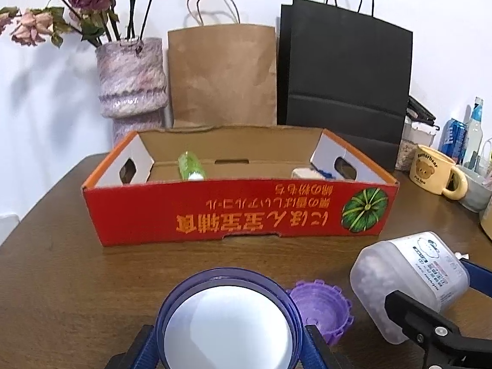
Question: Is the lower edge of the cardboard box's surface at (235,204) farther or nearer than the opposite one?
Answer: Farther

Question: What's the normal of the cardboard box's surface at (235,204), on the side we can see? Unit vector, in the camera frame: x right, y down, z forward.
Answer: x=0.14, y=0.48, z=-0.86

